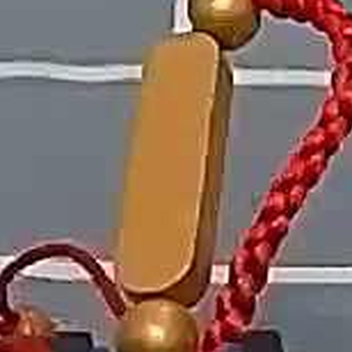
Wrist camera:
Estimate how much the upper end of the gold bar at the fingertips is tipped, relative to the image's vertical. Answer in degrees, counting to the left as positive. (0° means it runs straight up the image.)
-8
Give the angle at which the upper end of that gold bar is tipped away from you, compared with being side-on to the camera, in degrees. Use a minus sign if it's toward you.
37
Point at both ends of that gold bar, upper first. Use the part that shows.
<196, 32> and <158, 301>
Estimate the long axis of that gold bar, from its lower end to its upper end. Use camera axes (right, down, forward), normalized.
(0.11, -0.80, 0.59)
